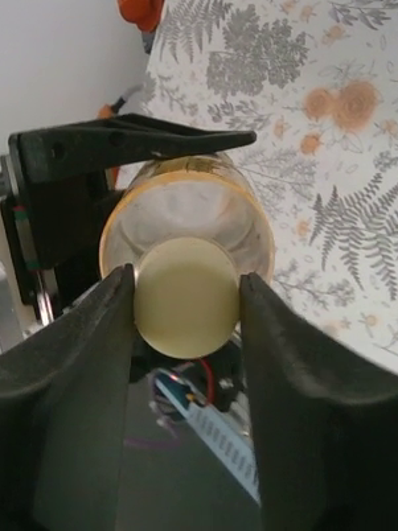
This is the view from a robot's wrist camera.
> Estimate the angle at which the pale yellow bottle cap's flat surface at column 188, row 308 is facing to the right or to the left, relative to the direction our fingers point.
3 deg to the right
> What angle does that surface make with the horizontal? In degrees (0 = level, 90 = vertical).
57 deg
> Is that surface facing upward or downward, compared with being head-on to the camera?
downward
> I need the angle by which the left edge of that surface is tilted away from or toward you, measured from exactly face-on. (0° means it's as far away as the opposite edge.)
2 deg toward me
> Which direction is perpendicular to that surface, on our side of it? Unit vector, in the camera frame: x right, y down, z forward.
[0.05, 0.35, -0.93]
